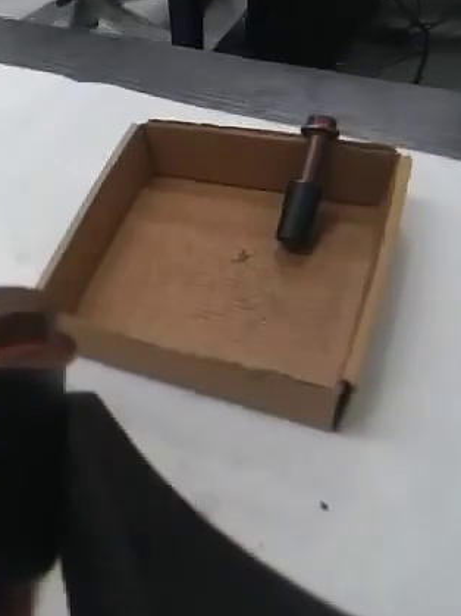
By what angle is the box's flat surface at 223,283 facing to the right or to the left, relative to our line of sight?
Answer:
0 degrees
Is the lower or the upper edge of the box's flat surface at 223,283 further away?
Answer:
the upper edge
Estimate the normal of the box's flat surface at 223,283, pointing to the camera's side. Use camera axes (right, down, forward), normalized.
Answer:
x=0.01, y=-0.63, z=-0.77
